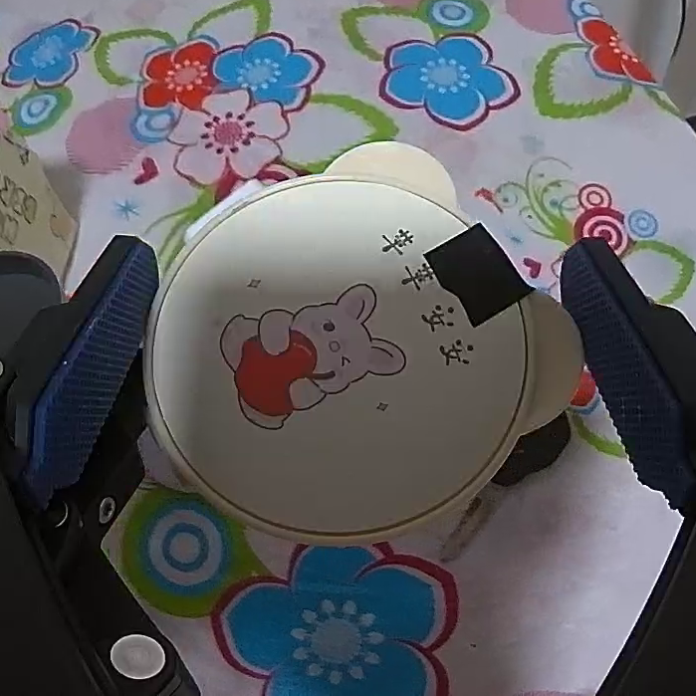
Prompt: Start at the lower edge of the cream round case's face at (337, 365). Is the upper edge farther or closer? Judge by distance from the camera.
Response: farther

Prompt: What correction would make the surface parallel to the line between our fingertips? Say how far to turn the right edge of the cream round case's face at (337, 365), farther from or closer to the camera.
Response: turn it farther from the camera by 5 degrees

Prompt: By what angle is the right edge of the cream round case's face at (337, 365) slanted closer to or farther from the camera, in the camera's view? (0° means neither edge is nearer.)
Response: closer to the camera by 6 degrees

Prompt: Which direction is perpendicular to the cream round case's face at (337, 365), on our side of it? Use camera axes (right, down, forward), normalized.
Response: x=-0.09, y=-0.20, z=-0.98

